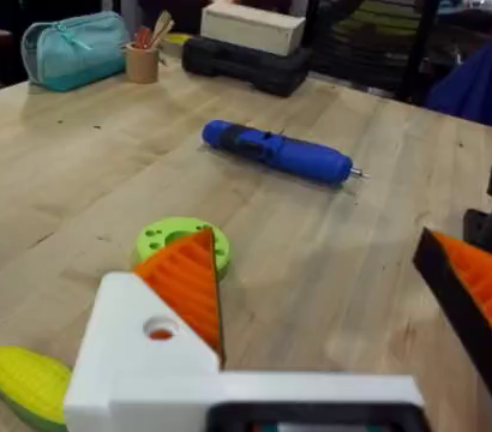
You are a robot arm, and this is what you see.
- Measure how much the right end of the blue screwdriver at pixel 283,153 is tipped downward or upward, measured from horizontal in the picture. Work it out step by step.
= Ends: right 365,179; left 203,128
Result: 18 degrees down.
